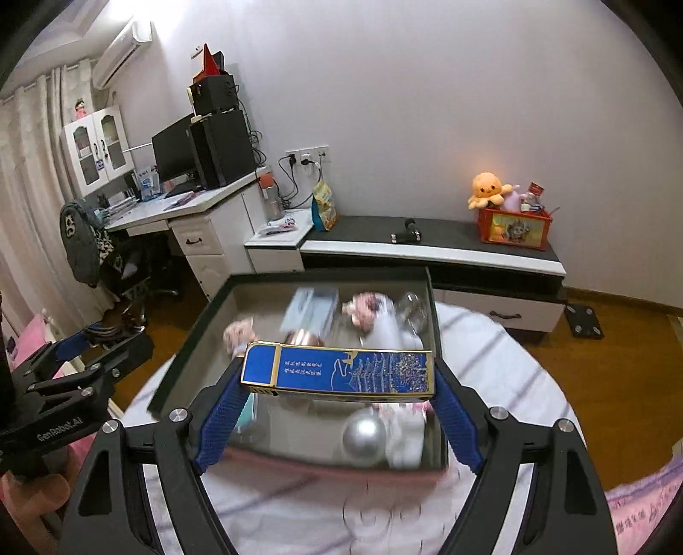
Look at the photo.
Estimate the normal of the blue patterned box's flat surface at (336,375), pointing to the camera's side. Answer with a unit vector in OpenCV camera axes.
(0.03, -0.66, -0.75)
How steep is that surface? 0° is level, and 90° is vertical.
15°
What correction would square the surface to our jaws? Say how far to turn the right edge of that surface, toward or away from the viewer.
0°
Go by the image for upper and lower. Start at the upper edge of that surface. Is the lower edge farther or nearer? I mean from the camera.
Nearer
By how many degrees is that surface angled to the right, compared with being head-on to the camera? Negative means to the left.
1
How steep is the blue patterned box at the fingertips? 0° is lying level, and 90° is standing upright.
11°
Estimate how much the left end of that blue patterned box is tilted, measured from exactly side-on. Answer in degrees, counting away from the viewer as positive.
1
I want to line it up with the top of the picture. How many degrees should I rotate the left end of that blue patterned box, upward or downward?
Turn it 5° down
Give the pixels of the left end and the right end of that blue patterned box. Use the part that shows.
(242,362) and (434,379)
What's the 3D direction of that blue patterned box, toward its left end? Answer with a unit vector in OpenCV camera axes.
(-1.00, -0.08, 0.03)
